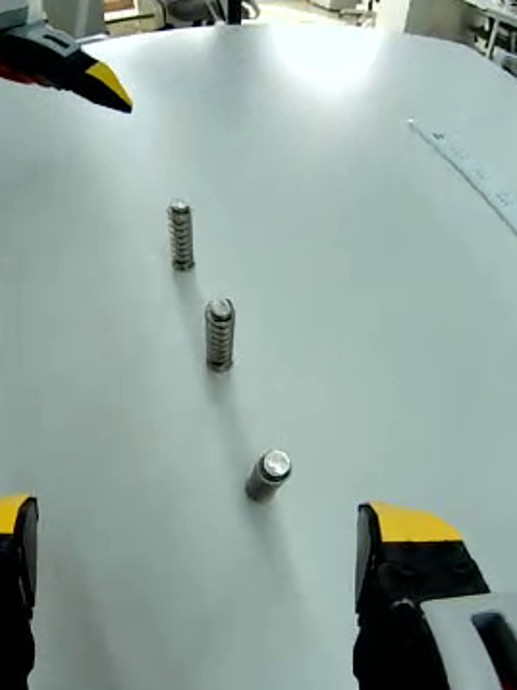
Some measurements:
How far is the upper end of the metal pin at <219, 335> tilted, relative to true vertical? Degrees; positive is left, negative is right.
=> 2
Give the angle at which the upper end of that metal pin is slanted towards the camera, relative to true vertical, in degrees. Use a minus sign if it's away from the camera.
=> -6
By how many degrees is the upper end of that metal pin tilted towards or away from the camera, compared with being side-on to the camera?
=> 53 degrees towards
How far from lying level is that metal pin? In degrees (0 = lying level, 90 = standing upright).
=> 84 degrees
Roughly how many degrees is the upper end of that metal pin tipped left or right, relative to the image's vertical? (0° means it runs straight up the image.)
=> 0 degrees
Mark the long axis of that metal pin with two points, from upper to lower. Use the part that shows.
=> <219, 299> and <219, 371>
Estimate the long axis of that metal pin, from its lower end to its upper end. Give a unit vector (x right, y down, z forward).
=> [0.07, -0.59, -0.80]
